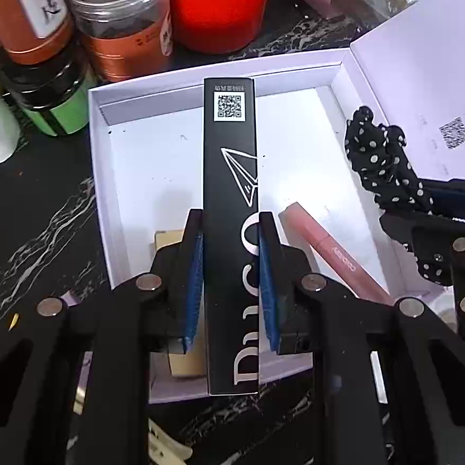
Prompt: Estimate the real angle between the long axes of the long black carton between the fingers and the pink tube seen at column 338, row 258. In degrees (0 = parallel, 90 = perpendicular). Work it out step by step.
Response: Ends: upper column 229, row 77; lower column 233, row 395
Axis, lower to upper (right, down, forward): x=-0.01, y=-1.00, z=-0.09
Other ends: right column 389, row 308; left column 286, row 207
Other axis, left to right: x=0.55, y=0.69, z=-0.47
Result: 49 degrees

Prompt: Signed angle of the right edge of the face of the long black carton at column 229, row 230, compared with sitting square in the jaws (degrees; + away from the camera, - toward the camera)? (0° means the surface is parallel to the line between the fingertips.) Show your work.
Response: Normal (right, down, forward): x=0.06, y=0.08, z=-0.99
Line between the fingertips: x=1.00, y=0.00, z=0.03
Result: 2

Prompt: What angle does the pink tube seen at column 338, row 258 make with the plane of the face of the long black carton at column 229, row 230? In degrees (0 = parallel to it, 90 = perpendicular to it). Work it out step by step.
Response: Ends: right column 389, row 308; left column 286, row 207
Axis, left to right (right, down, forward): x=0.55, y=0.69, z=-0.47
Other normal: x=0.06, y=0.08, z=-0.99
Result: 34 degrees

